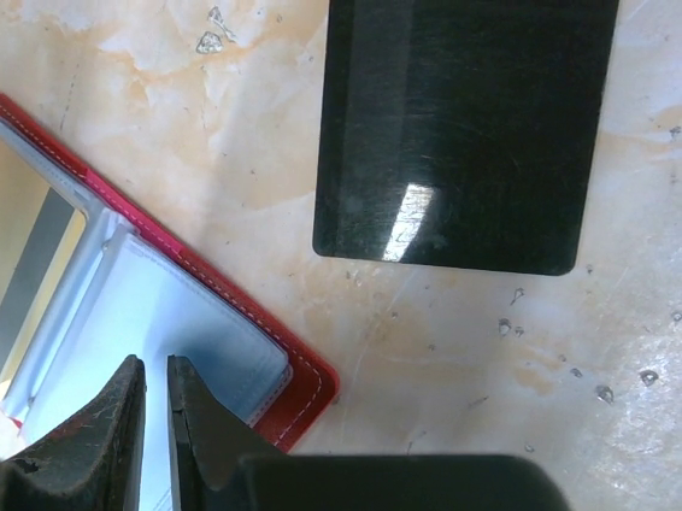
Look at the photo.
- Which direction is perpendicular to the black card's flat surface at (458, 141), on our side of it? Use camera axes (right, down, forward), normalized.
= [-0.28, 0.07, -0.96]
